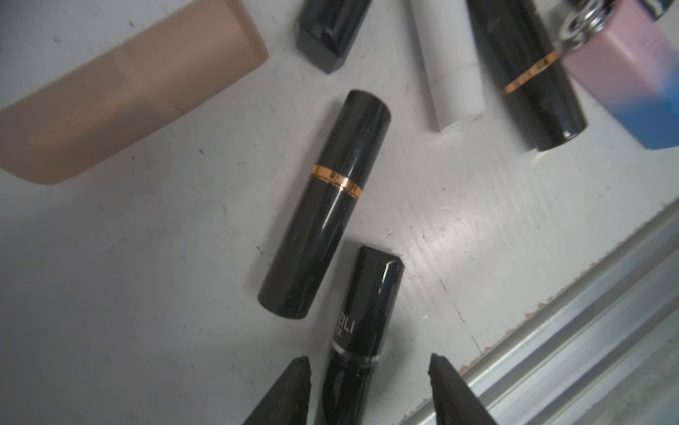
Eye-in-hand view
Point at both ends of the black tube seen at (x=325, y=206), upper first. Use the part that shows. (x=372, y=95) and (x=280, y=315)
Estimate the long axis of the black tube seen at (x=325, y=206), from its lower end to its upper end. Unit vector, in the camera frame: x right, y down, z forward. (0.41, -0.91, -0.01)
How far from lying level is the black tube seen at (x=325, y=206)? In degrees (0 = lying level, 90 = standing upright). 1 deg
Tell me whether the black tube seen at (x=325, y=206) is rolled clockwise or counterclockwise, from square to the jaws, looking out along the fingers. Clockwise
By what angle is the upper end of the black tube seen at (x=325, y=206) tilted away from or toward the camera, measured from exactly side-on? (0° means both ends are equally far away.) Toward by 1 deg
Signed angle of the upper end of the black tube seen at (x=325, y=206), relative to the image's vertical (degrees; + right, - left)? 23
